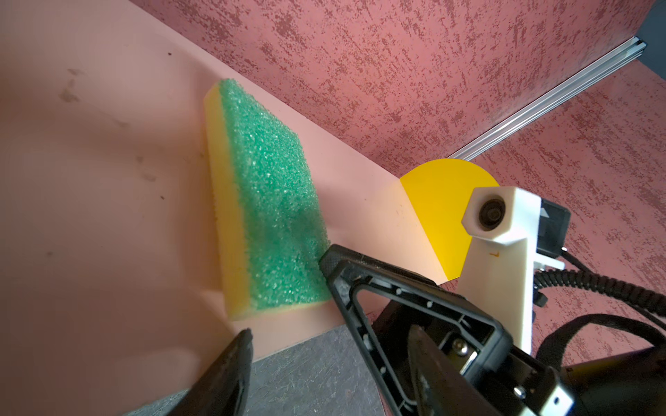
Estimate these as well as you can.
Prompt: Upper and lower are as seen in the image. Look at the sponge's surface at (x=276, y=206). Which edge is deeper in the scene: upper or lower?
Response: The upper edge.

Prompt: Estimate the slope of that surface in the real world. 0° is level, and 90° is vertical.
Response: 11 degrees.

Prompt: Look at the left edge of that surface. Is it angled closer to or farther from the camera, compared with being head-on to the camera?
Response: Closer to the camera.

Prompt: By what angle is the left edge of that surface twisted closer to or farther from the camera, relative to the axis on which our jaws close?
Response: 54 degrees closer to the camera.

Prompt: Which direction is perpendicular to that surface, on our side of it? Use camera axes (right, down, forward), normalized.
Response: x=0.81, y=-0.40, z=-0.42

